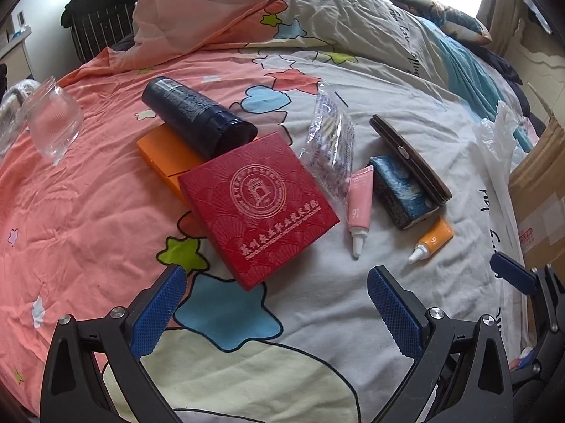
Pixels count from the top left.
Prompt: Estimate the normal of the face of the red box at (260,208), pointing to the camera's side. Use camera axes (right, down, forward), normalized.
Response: [0.34, -0.25, -0.91]

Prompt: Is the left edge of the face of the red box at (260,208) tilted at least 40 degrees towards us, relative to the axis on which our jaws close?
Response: no

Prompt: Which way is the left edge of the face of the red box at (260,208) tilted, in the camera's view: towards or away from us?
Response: towards

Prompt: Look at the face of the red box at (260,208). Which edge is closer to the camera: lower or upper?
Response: lower

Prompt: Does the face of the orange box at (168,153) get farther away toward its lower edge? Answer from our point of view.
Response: no

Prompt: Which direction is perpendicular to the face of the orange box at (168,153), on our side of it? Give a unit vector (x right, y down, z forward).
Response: [0.04, -0.45, -0.89]

